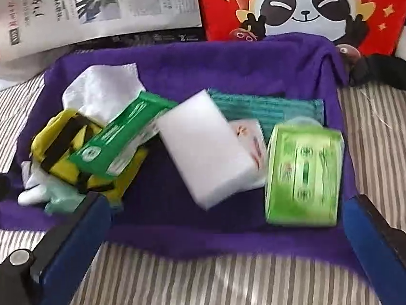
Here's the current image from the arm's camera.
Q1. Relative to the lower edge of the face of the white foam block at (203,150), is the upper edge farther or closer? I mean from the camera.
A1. farther

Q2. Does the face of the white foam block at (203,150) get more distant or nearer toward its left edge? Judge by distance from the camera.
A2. more distant

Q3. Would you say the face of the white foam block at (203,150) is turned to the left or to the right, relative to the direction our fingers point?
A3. left

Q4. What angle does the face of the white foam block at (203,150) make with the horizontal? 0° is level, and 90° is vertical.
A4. 15 degrees

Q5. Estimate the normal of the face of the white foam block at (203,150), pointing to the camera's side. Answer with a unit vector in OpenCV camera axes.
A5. x=-0.35, y=-0.30, z=-0.89

